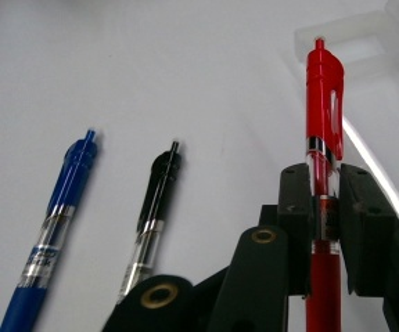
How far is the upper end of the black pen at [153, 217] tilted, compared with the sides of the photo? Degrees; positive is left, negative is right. -14
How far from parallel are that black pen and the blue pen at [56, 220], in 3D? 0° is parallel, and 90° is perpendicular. 3 deg
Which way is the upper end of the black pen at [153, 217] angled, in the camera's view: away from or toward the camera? away
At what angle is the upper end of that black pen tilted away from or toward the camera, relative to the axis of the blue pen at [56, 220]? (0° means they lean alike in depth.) toward by 2 deg
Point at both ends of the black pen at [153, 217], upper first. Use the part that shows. [172, 140] and [131, 303]
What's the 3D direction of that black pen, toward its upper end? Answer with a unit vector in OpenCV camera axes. x=0.17, y=-0.90, z=0.39
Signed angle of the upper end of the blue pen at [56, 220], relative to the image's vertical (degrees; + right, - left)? 20
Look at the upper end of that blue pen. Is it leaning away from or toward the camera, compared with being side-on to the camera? away
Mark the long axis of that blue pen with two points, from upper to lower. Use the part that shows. [88, 129] and [15, 331]
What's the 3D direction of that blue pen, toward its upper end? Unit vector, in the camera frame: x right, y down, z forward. x=0.13, y=-0.90, z=0.43
